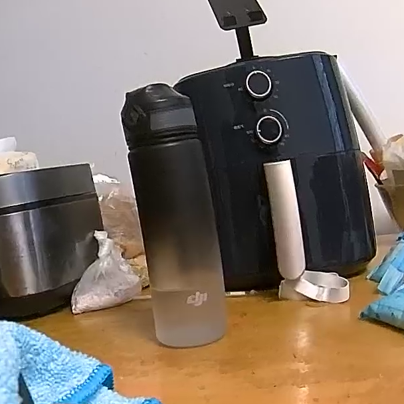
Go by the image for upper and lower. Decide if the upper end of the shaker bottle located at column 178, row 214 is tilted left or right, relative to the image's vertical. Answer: Left
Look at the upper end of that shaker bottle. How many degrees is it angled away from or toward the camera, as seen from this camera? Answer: Toward the camera by 5°
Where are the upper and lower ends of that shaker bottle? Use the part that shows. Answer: column 152, row 84 and column 193, row 346
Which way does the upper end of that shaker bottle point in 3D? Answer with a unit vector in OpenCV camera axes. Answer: (-0.15, -0.99, -0.07)
